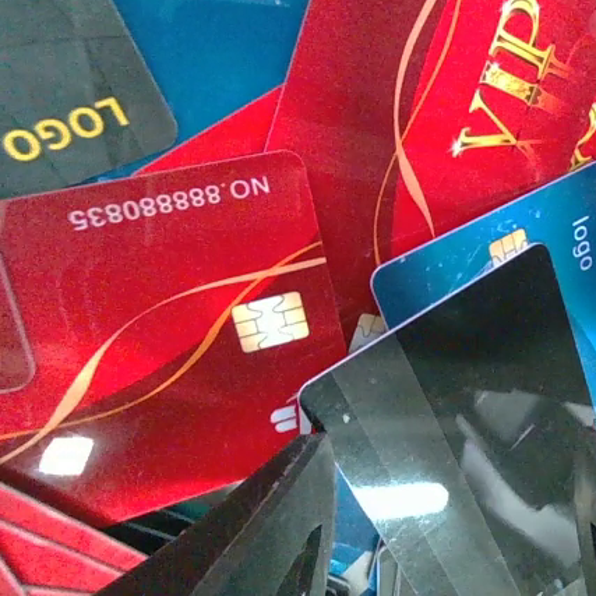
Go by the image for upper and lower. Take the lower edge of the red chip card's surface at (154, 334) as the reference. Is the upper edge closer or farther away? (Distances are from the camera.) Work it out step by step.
Normal (right, down, forward): (0.13, 0.32, -0.94)
Result: Closer.

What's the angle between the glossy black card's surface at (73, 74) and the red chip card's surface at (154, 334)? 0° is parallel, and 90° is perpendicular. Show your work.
Normal (right, down, forward): (0.13, 0.33, -0.94)
Other normal: (0.13, 0.32, -0.94)
Result: 1°.

